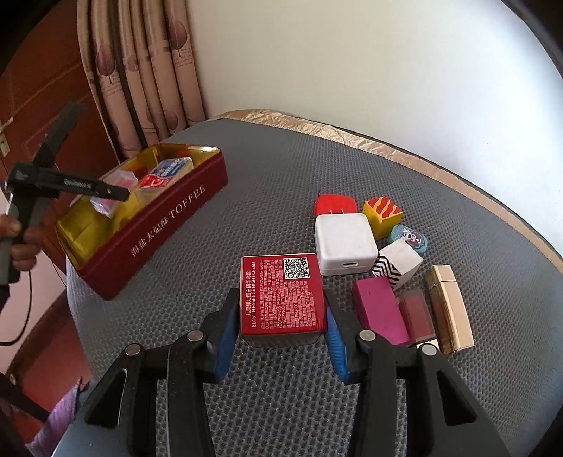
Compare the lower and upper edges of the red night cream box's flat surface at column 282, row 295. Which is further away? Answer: Upper.
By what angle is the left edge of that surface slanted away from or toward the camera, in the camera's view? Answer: Away by 3°.
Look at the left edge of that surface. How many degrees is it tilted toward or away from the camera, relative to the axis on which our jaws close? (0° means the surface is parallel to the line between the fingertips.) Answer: Away by 4°.
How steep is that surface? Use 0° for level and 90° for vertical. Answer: 8°.
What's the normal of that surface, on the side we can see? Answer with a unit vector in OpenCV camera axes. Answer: [-0.06, -0.61, -0.79]
